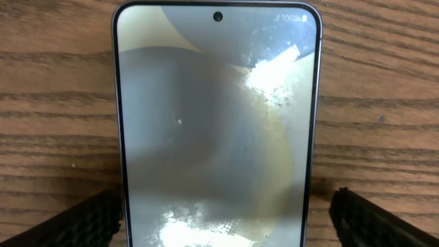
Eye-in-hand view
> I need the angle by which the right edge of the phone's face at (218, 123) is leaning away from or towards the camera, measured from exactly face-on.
2 degrees away from the camera
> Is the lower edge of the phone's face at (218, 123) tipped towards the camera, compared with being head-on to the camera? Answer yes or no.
No
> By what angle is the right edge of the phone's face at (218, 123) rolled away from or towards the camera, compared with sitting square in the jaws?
2 degrees away from the camera
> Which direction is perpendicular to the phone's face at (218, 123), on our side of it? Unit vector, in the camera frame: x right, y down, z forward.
[0.03, 0.18, -0.98]
